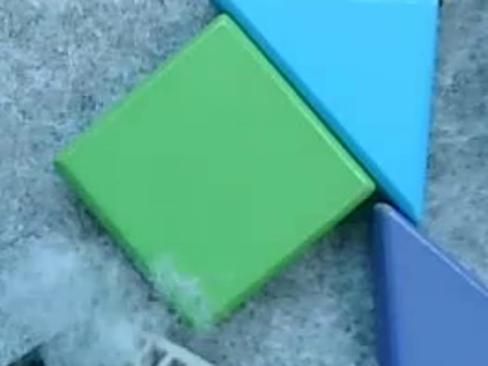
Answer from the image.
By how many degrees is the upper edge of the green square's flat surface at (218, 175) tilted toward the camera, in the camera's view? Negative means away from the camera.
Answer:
-8
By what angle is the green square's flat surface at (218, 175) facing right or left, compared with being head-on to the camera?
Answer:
0°
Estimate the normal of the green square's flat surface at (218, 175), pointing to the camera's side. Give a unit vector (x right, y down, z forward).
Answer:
(0.03, -0.13, -0.99)
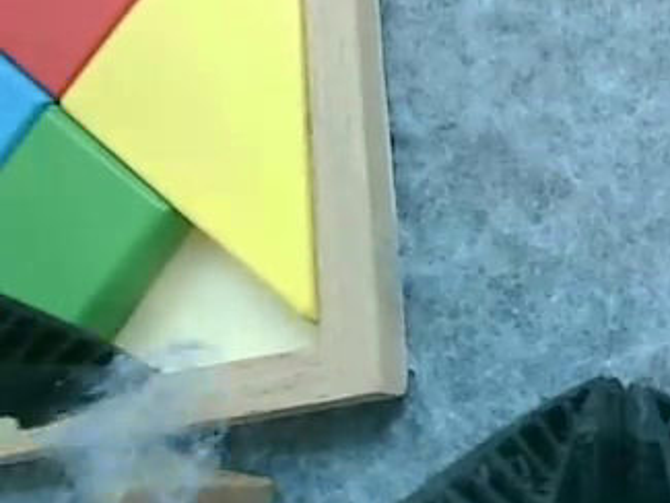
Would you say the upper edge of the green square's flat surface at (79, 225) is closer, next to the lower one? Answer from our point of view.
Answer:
no
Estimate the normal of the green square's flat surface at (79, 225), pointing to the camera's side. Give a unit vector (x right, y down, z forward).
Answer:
(-0.52, -0.18, -0.83)
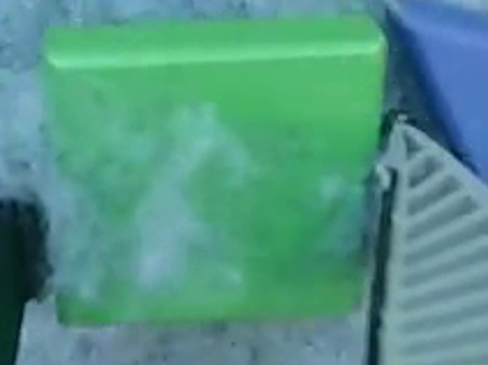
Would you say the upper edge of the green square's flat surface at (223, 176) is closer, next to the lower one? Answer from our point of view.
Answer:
yes
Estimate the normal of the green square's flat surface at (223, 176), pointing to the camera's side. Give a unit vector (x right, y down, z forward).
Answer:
(0.12, 0.51, -0.85)
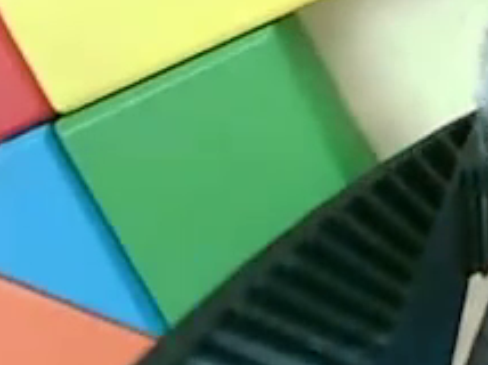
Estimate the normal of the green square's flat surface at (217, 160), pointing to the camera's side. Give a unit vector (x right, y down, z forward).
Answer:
(-0.39, 0.41, -0.82)
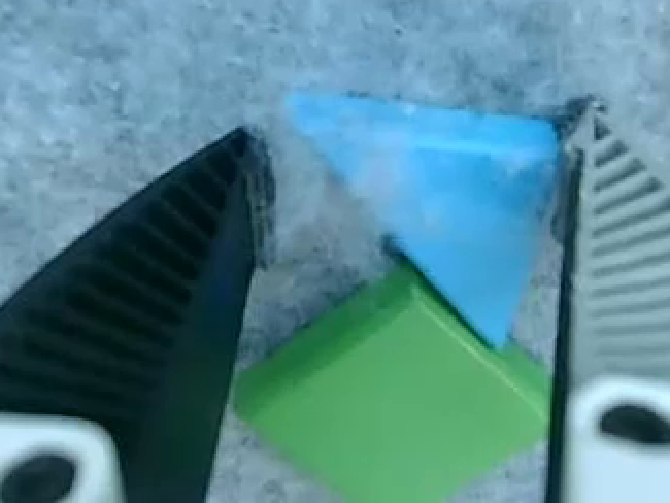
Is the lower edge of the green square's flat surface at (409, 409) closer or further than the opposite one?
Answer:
further
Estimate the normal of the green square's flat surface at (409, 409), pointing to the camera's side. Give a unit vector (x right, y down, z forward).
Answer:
(-0.06, 0.67, -0.74)
